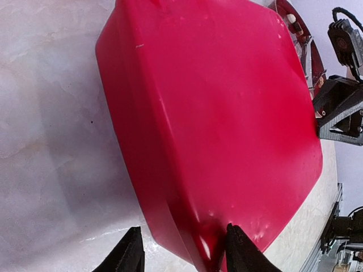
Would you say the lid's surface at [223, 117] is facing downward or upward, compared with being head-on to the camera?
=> Upward
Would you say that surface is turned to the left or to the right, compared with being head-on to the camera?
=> To the right
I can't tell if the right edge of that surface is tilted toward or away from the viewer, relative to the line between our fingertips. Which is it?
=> Away from the viewer
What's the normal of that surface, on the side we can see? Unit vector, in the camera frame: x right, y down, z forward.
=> x=0.55, y=-0.12, z=-0.82
